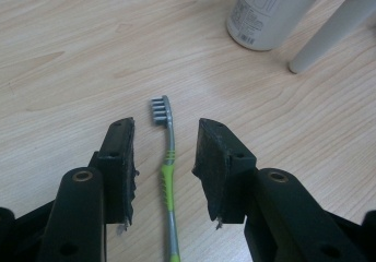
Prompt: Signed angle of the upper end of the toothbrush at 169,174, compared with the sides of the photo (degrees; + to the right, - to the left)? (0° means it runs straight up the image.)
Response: -3

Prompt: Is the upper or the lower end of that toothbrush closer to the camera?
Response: the lower end

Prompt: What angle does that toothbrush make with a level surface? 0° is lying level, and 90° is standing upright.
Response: 2°

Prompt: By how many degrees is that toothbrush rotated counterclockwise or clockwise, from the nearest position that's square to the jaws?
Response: 0°

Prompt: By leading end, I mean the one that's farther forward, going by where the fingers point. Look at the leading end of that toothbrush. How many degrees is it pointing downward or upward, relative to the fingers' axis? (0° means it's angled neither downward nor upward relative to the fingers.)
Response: 47° upward

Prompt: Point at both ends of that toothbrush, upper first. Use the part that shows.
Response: 165,96 and 173,261

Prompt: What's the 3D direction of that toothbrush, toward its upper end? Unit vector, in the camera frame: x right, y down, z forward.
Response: x=-0.08, y=-0.90, z=0.42

